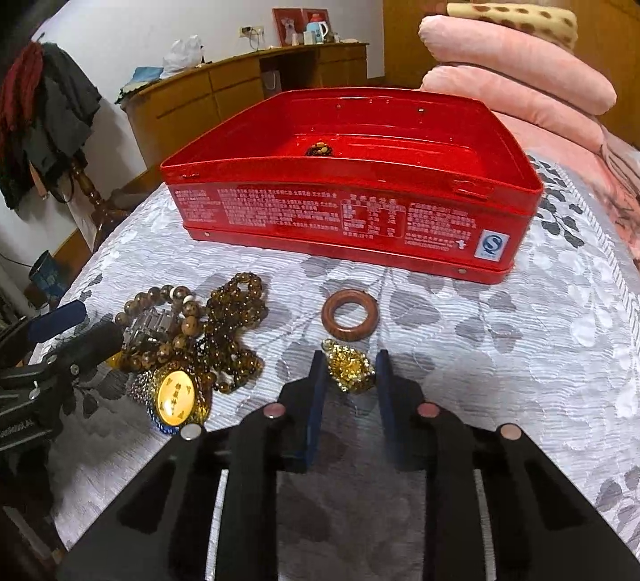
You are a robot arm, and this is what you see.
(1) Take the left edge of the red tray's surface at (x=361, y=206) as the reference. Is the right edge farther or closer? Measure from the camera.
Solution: closer
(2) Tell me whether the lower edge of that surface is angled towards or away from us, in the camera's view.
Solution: away from us
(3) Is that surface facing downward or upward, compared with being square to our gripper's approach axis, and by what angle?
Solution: downward by 37°
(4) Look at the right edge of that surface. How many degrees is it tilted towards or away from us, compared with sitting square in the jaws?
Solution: towards us by 14°
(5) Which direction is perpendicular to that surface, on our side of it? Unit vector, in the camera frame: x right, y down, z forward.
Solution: x=-0.32, y=0.75, z=-0.58
